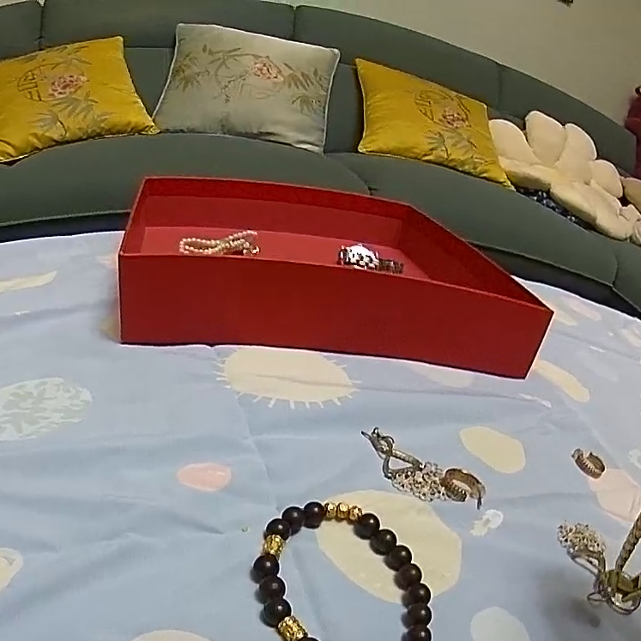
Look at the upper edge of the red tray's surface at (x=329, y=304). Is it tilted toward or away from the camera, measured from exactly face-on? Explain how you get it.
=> Normal (right, down, forward): [0.21, 0.45, -0.87]
Result: Toward.
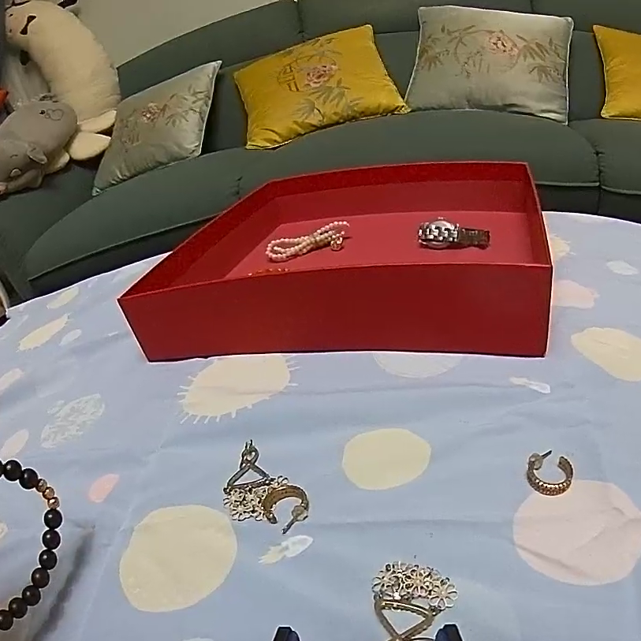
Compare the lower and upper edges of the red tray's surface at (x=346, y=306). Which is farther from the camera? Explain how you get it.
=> Normal (right, down, forward): [-0.30, 0.52, -0.80]
Result: Lower.
